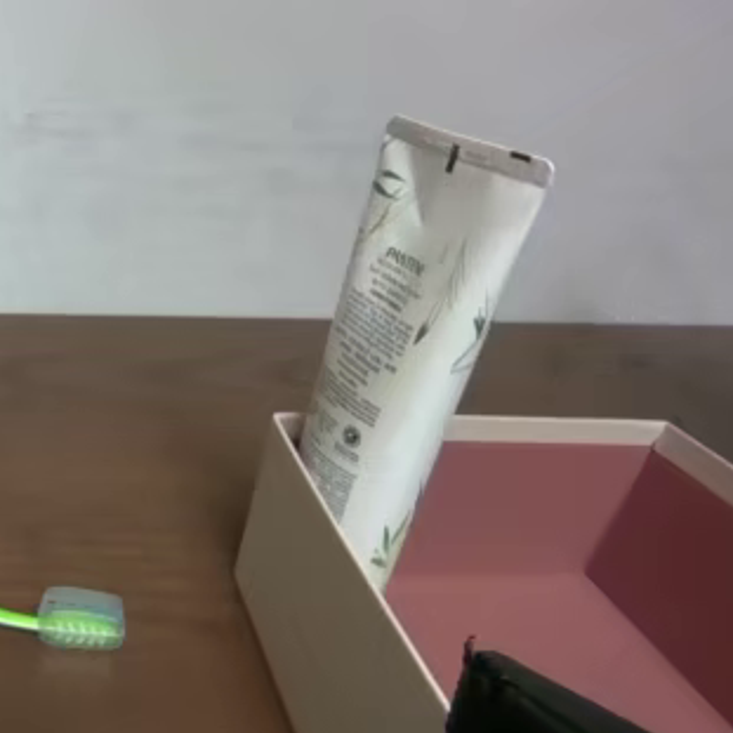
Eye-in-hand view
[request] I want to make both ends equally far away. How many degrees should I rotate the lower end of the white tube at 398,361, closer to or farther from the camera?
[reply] Turn it 14° closer to the camera
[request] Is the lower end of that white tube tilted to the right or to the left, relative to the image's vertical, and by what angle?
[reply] 16° left
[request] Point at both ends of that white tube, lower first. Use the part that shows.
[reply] 334,573 and 466,126
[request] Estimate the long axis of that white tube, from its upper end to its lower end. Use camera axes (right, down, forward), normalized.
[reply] x=-0.24, y=0.94, z=0.24
